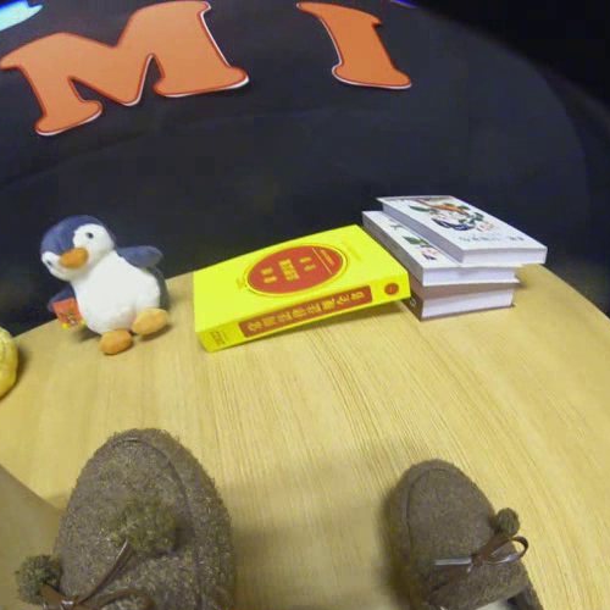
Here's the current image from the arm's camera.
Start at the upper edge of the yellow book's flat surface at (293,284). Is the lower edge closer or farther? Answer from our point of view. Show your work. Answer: Normal (right, down, forward): x=-0.22, y=-0.78, z=-0.59
Result: closer
